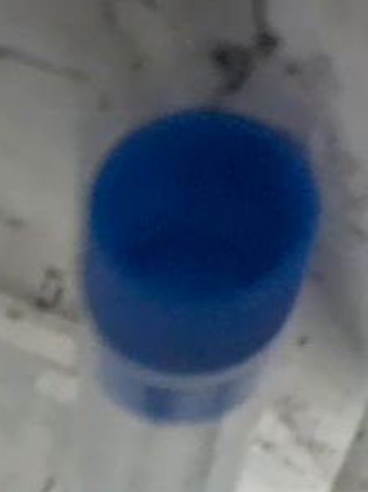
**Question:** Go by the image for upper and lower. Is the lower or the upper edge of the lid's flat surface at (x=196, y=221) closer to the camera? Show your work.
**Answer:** Normal (right, down, forward): (-0.07, -0.23, -0.97)
Result: lower

